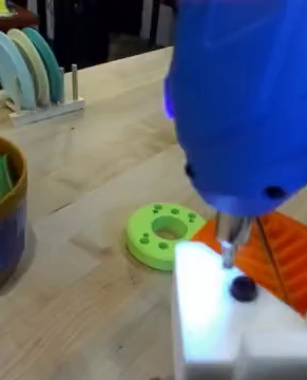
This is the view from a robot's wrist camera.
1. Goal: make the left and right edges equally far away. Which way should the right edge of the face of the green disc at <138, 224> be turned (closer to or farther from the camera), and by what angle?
turn it 6° closer to the camera
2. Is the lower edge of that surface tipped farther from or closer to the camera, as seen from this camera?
closer
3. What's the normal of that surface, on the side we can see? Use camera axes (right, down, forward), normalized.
(0.10, -0.80, -0.60)
